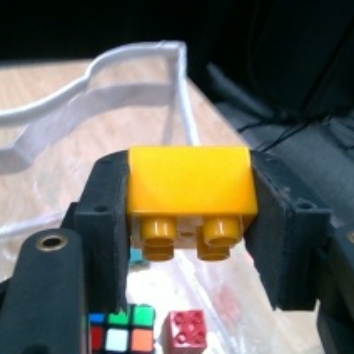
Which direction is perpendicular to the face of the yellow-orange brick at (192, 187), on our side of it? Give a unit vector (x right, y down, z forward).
x=0.14, y=-0.42, z=-0.90
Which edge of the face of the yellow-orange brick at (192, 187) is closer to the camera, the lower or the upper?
the lower edge
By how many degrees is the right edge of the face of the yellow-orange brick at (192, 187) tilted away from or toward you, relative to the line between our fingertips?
away from me by 5 degrees
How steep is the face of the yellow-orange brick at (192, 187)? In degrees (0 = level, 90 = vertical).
18 degrees
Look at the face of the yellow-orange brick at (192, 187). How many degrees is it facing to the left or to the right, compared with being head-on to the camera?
to the right by 11 degrees
